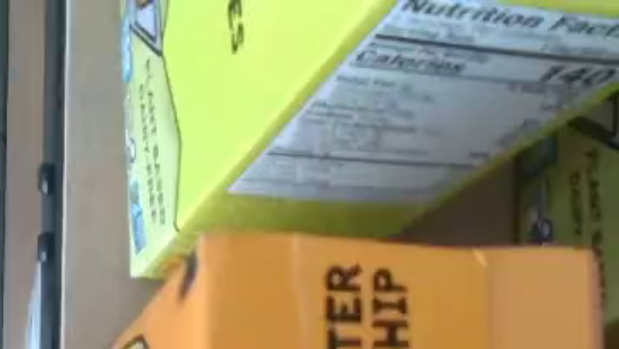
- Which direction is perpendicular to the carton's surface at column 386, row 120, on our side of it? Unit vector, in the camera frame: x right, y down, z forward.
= x=0.03, y=0.94, z=-0.34
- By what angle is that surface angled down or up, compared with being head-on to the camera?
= 68° down
